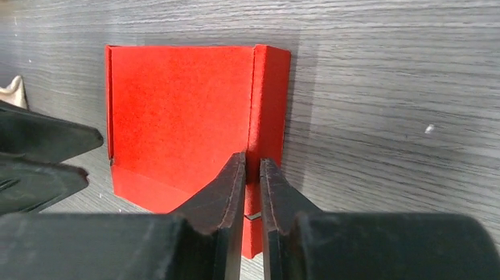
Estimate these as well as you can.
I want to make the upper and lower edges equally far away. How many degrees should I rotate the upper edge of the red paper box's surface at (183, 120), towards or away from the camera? turn it 8° away from the camera
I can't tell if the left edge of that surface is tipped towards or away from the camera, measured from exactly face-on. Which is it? away
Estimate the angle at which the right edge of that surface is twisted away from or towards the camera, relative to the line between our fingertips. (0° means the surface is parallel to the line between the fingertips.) 35° towards
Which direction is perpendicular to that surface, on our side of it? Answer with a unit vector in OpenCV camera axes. [-0.60, 0.14, -0.79]
